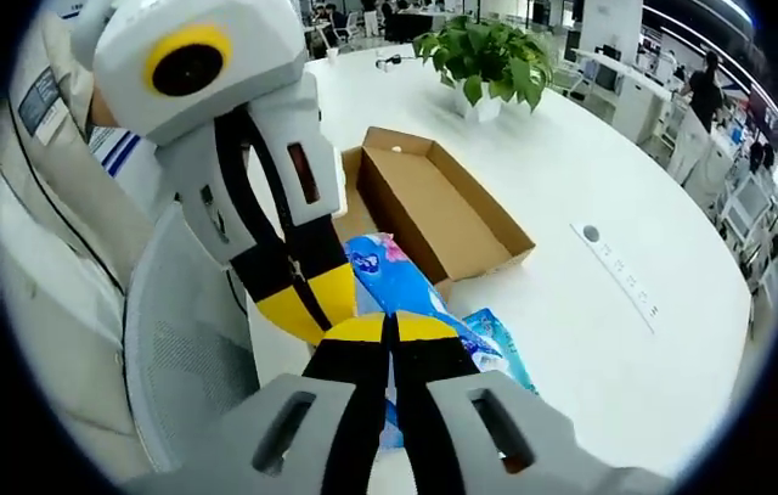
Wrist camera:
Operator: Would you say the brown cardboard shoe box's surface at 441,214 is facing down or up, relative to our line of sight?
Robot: up
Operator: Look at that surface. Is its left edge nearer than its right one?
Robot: yes
